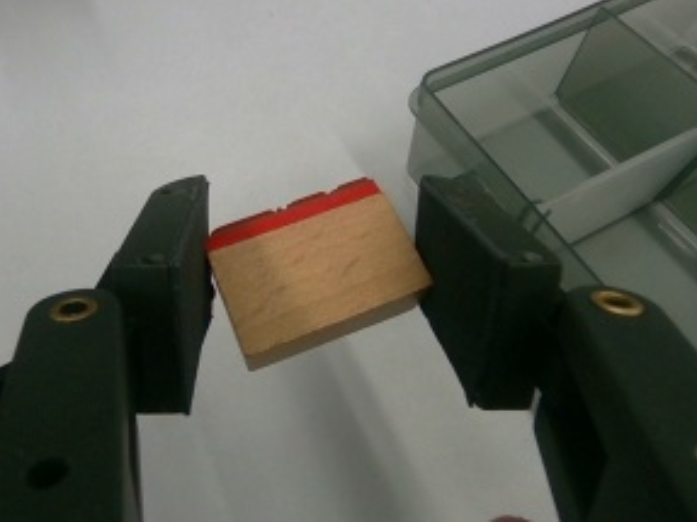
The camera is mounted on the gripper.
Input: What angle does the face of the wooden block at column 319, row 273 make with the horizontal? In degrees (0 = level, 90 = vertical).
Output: 10 deg
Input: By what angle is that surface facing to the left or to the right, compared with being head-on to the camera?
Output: right by 5 deg
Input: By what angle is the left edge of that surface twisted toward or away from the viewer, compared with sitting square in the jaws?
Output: 0 deg
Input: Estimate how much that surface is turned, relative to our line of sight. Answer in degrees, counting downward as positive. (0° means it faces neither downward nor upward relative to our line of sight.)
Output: -16
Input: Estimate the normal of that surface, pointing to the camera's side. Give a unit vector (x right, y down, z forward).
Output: [0.14, -0.30, -0.94]
